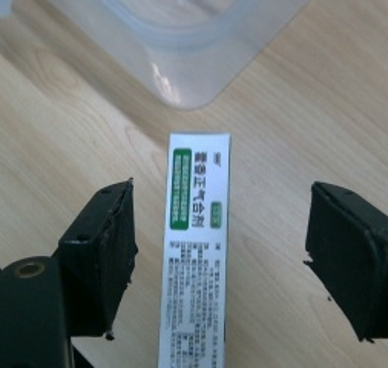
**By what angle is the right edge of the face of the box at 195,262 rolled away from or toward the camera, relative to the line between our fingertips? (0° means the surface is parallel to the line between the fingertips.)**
toward the camera by 4°

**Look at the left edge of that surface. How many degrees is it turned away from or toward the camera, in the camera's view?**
away from the camera by 4°

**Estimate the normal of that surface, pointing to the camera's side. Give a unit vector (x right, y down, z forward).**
(-0.07, -0.16, -0.98)

